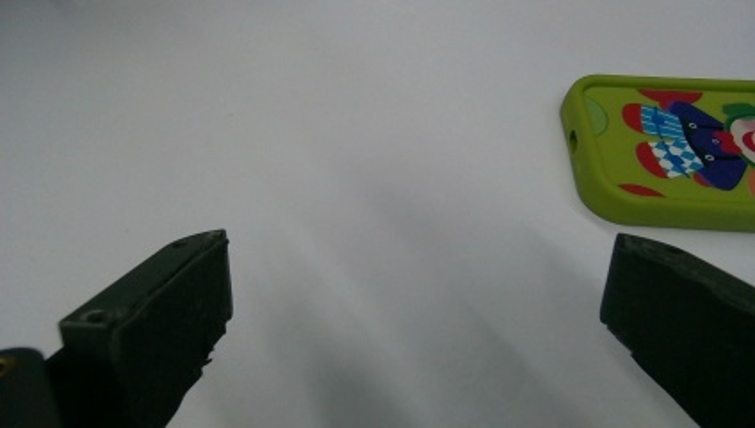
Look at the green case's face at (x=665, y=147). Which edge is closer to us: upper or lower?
Lower.

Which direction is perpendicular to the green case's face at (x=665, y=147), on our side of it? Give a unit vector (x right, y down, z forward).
x=-0.03, y=-0.57, z=-0.82

